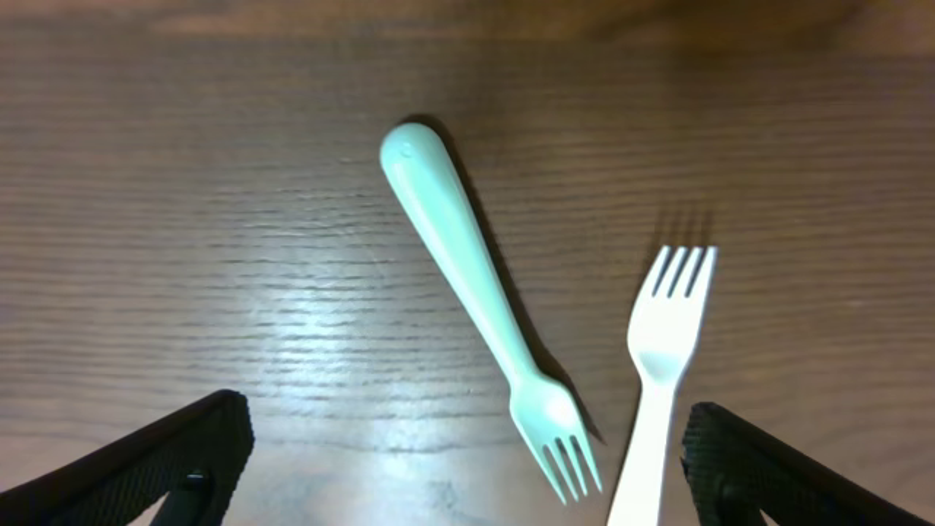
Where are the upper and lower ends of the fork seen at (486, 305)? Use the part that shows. (397, 127) and (584, 497)
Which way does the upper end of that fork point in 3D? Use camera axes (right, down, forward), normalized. (-0.43, -0.86, -0.28)
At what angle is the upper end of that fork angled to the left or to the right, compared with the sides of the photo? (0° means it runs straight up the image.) 27 deg to the left
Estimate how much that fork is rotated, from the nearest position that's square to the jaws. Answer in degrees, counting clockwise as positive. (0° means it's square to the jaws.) -26
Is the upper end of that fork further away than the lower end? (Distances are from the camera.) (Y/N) N
